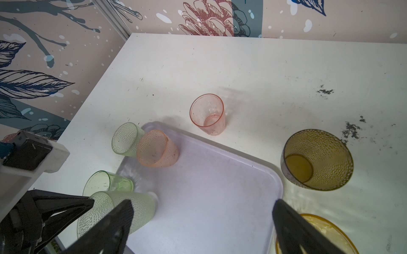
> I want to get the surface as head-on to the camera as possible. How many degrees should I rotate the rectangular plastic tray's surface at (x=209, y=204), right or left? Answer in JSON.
{"turn": "right", "degrees": 16}
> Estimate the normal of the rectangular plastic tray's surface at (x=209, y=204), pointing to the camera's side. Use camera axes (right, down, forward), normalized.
x=-0.31, y=-0.38, z=-0.87
